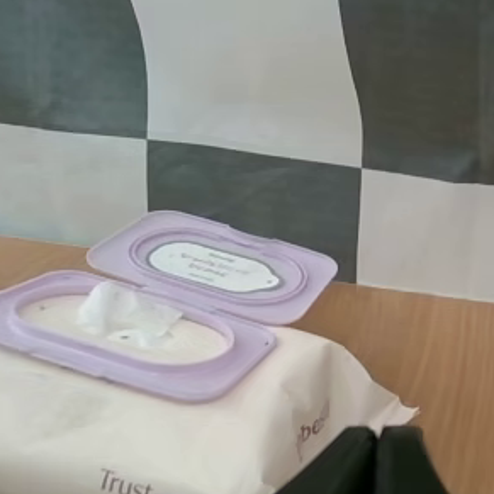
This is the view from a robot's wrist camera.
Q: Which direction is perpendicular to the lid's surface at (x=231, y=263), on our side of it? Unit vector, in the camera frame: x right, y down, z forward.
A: [0.00, -0.83, -0.56]
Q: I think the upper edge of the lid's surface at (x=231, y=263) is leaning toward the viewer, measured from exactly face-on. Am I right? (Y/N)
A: N
